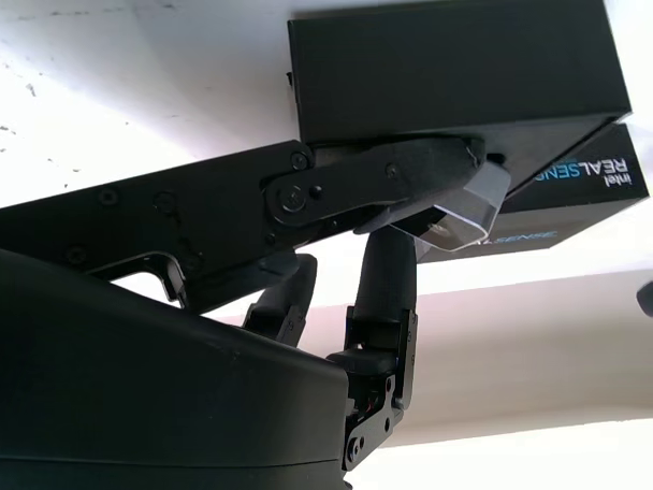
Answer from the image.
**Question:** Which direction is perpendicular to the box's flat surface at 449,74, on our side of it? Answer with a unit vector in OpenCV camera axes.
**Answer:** (0.01, -0.29, -0.96)

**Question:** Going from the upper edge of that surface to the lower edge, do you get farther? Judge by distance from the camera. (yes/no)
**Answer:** No.

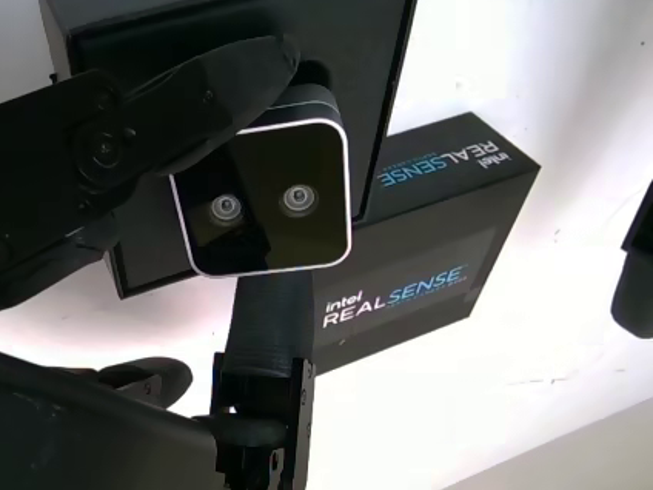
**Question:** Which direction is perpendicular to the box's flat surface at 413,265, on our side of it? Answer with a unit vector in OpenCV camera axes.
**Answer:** (0.50, 0.66, -0.56)

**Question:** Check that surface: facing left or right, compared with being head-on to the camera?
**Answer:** Right.

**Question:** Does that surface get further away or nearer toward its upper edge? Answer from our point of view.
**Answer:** Nearer.

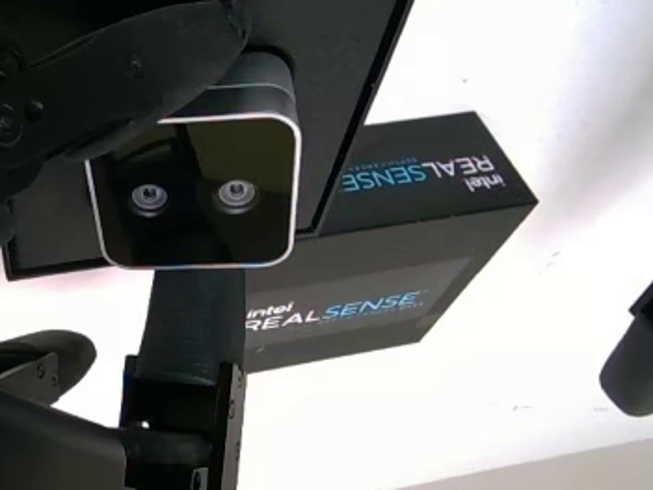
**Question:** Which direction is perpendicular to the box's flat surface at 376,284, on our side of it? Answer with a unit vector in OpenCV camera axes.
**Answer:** (0.36, 0.81, -0.47)

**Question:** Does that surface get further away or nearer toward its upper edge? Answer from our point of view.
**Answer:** Nearer.

